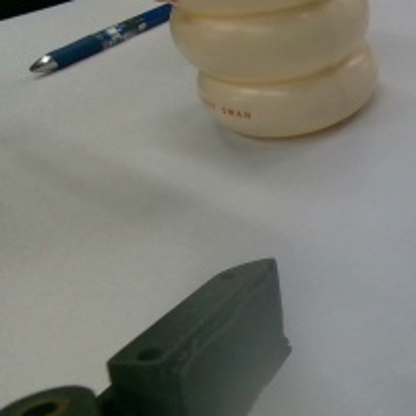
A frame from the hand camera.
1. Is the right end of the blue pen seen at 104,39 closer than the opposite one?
no
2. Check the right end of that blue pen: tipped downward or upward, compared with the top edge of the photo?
upward
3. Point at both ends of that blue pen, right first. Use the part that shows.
172,11 and 29,70
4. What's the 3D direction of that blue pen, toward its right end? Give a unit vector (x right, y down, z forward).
[0.65, -0.62, 0.45]
